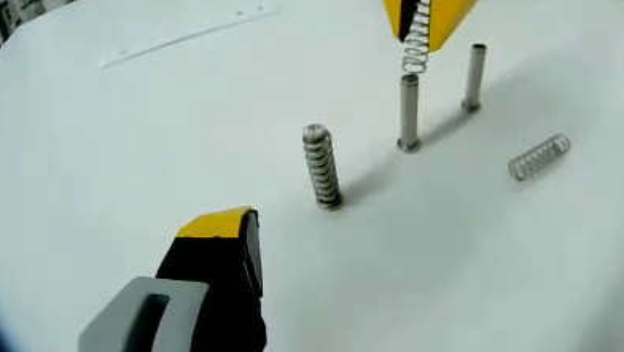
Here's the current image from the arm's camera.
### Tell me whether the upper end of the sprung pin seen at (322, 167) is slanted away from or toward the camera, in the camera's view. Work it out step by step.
Ends: upper (313, 124); lower (332, 209)
Axis, lower to upper (right, down, forward): (-0.16, -0.67, -0.72)
Result: Toward the camera.

